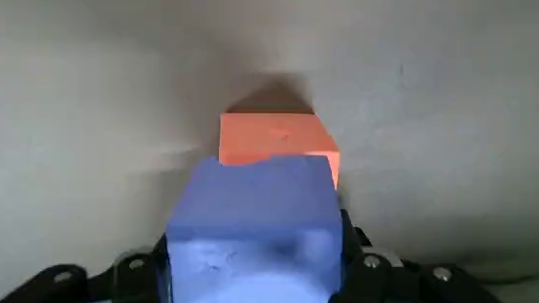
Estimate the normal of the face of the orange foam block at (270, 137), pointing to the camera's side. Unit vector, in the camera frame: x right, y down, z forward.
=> [0.05, -0.94, -0.33]
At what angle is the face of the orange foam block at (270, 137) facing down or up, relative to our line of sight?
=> 73° up
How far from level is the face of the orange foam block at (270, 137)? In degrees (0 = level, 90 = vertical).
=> 85°
